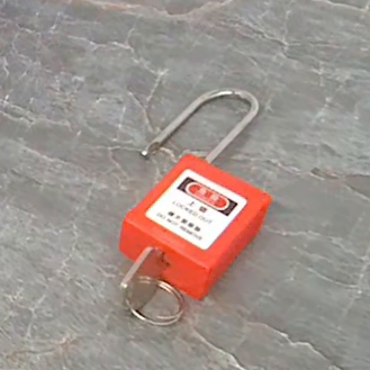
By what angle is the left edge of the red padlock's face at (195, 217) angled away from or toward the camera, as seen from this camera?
12° toward the camera
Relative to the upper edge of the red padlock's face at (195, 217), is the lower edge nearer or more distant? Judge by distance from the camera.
nearer
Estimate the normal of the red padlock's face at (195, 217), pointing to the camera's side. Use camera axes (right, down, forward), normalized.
[0.15, -0.68, -0.72]
